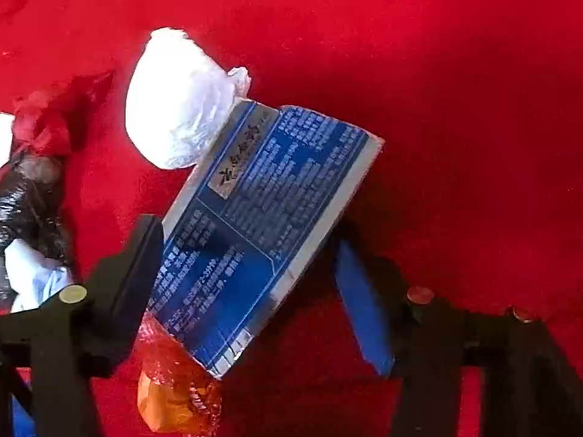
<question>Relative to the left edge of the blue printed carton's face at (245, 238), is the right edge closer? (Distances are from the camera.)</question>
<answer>Yes</answer>
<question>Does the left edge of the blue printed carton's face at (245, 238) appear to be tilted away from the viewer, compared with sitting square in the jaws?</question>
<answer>Yes</answer>
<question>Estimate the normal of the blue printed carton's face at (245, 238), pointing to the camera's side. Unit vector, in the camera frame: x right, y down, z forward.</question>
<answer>x=-0.43, y=-0.06, z=-0.90</answer>
